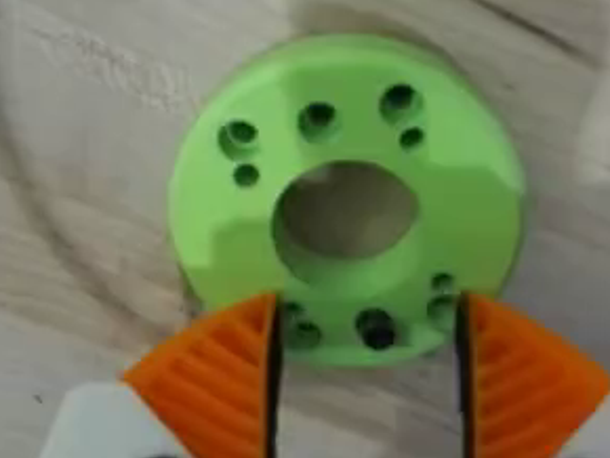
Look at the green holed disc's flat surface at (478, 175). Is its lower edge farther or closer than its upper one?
farther

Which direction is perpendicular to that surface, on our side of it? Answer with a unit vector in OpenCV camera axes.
x=-0.06, y=0.45, z=-0.89

